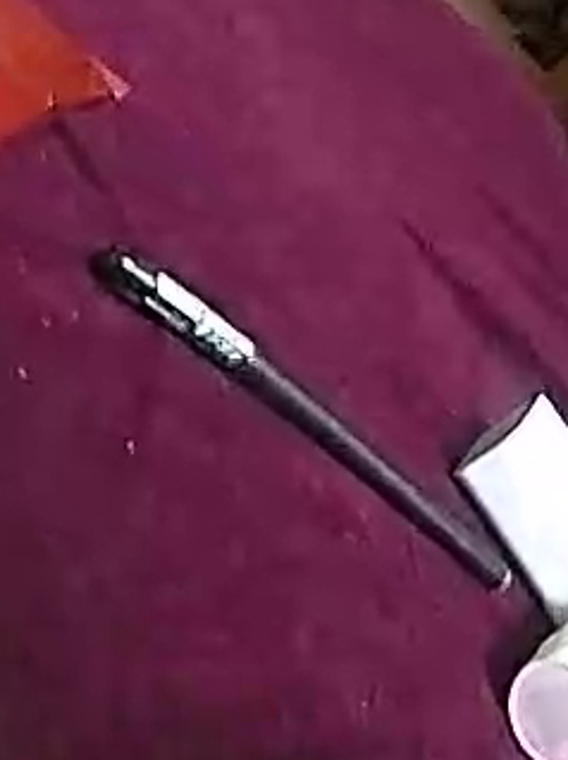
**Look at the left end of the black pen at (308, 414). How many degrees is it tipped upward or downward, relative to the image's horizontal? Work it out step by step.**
Ends: left (97, 252); right (506, 591)
Result: Up by 40°.

